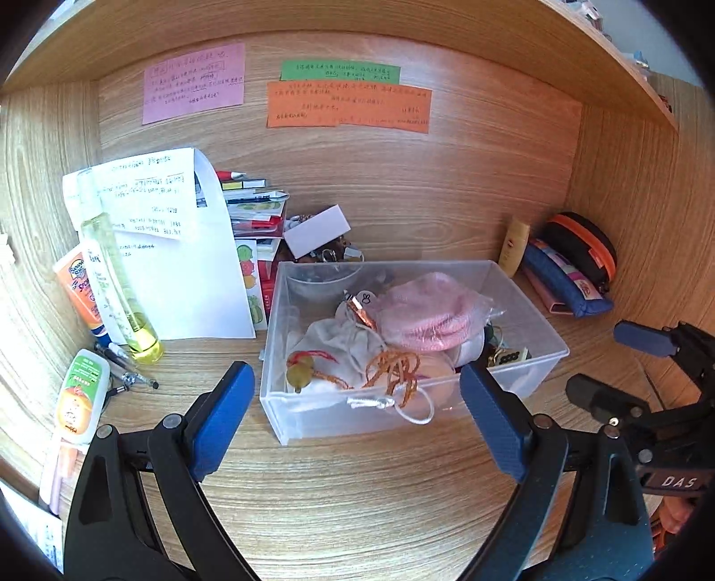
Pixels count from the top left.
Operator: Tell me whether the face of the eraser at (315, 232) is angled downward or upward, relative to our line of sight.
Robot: Down.
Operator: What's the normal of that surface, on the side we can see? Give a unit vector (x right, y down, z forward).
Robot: x=0.14, y=0.35, z=-0.93
